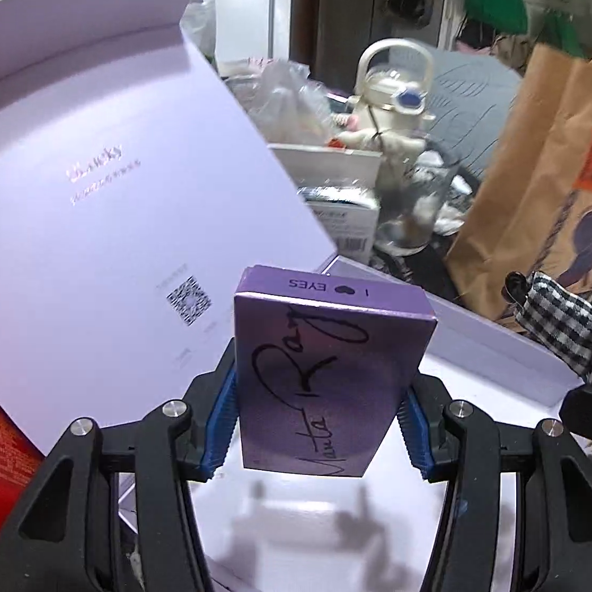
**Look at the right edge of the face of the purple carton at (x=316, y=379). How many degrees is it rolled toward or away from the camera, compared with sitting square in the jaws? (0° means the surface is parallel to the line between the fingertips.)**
Toward by 2 degrees

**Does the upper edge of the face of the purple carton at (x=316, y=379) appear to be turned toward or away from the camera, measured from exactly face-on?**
Toward

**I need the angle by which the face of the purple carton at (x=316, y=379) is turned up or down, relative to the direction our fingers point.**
Down by 10 degrees

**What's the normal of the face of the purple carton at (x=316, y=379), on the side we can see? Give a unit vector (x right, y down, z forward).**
x=-0.08, y=0.52, z=-0.85

